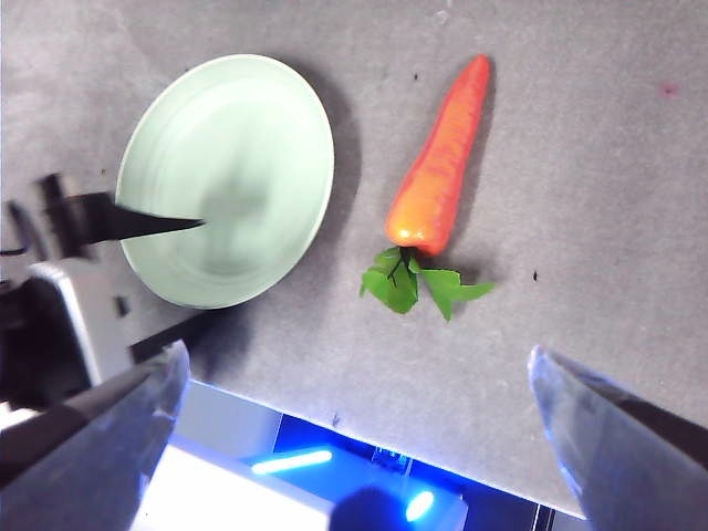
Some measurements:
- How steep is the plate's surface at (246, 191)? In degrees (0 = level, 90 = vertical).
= 1°
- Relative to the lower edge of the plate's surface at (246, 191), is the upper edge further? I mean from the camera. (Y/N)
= Y
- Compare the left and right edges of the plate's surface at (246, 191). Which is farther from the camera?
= The left edge
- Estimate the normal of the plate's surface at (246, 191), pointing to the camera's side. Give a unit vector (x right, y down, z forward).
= (-0.40, -0.13, -0.91)
